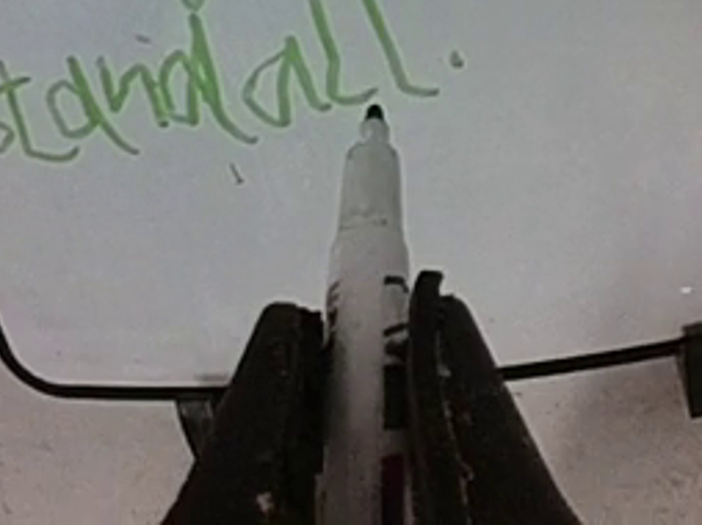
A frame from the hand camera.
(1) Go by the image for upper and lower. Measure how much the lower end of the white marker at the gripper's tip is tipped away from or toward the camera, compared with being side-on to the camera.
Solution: 57 degrees toward.
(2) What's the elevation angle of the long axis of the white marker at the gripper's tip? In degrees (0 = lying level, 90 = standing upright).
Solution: 32 degrees.
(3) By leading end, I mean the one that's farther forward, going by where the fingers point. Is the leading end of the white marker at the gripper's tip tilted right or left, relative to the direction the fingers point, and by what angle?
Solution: 2 degrees right.
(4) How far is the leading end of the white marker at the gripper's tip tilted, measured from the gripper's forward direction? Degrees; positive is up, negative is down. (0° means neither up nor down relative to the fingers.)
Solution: -16
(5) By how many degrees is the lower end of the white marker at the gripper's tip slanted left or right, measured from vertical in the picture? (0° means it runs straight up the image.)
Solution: 2 degrees left.
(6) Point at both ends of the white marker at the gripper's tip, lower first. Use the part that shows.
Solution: (360, 524) and (374, 106)
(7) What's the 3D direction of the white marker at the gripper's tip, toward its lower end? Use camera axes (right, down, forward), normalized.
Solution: x=-0.04, y=0.56, z=-0.83
